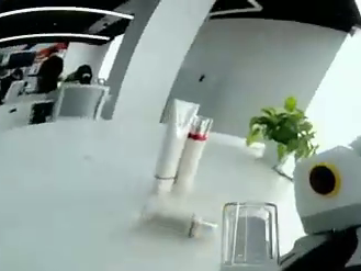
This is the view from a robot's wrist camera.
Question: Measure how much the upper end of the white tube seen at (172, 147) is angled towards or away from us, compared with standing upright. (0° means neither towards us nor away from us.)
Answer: 1 degree away

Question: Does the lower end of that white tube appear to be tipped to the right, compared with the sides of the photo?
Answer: No

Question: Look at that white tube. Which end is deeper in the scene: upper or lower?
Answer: Lower

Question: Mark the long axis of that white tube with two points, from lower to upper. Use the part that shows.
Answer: (160, 194) and (187, 101)

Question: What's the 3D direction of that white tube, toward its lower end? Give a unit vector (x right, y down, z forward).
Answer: (-0.26, 0.95, 0.15)

